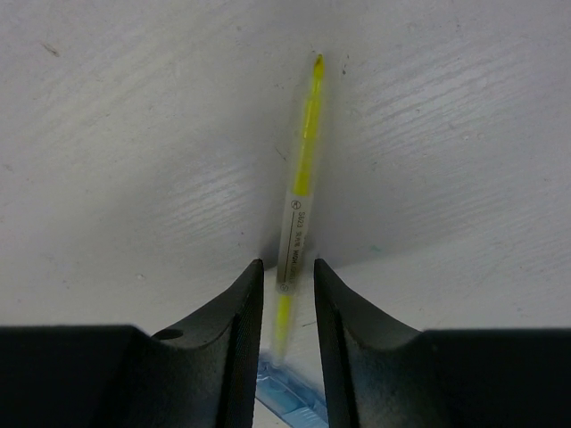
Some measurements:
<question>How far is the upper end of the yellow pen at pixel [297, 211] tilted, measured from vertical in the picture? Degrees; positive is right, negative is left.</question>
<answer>8</answer>
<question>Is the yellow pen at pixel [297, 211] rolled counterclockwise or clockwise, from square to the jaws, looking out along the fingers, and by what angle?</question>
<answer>7° clockwise</answer>
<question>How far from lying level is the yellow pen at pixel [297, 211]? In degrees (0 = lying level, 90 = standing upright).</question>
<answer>0°</answer>
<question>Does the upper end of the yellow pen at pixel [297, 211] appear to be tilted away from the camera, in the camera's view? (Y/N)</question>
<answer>N</answer>
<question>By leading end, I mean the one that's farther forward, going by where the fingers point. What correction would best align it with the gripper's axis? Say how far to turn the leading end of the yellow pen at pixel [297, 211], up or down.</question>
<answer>Turn it 71° down</answer>
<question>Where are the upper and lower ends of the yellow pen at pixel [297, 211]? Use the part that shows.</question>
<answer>[319, 54] and [276, 364]</answer>
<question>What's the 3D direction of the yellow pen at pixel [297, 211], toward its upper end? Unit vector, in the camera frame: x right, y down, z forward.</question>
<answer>x=0.10, y=-0.86, z=-0.50</answer>
